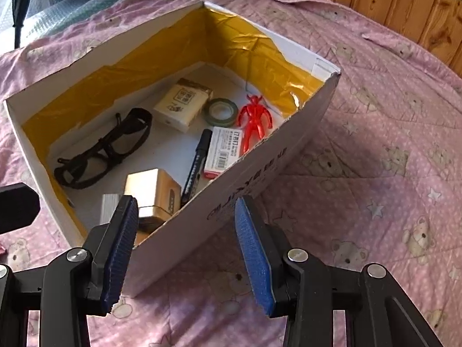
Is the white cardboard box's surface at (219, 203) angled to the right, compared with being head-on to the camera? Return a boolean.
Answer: True
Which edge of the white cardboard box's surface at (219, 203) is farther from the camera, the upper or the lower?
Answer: The lower edge
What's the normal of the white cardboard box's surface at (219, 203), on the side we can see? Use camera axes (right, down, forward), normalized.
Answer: x=0.71, y=0.63, z=-0.32
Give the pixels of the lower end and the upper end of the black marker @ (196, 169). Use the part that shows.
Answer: (182, 209) and (209, 129)
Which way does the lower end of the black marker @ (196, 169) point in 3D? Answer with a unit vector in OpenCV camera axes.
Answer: x=-0.21, y=0.85, z=-0.49
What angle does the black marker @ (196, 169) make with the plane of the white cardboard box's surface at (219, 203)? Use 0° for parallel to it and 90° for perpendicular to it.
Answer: 32°
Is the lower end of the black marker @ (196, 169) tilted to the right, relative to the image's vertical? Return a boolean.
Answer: False
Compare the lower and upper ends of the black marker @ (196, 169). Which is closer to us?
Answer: The lower end
